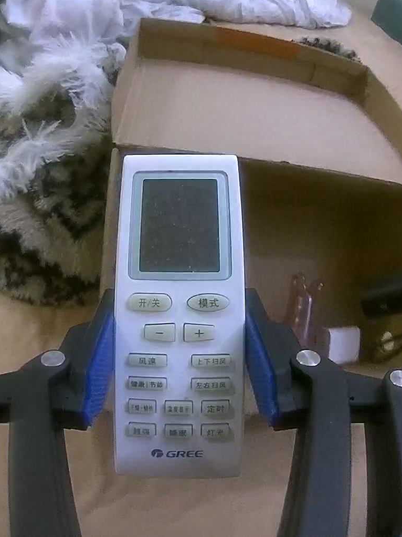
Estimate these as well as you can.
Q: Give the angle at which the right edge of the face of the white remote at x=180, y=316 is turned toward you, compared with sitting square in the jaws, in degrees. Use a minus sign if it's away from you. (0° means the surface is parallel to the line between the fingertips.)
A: 0
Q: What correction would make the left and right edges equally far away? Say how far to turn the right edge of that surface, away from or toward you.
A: Turn it toward me by 1°.
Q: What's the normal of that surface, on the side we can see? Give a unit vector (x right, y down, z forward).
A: (0.07, -0.16, -0.99)
